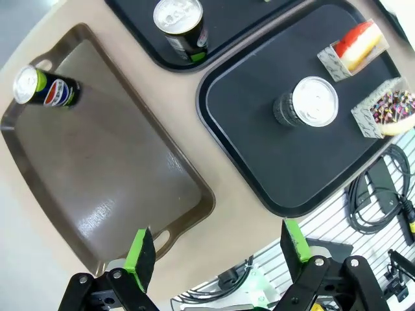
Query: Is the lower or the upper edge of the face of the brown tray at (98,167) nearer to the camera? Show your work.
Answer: Normal (right, down, forward): [-0.06, 0.13, -0.99]
Result: upper
